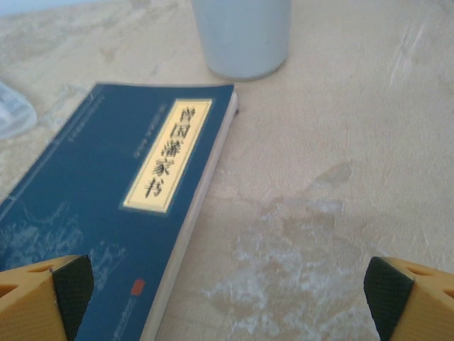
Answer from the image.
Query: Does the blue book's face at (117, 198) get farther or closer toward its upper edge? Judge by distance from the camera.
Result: Farther.
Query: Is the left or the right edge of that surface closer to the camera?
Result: Right.
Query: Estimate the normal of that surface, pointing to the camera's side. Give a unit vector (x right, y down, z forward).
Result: (-0.17, -0.58, -0.79)
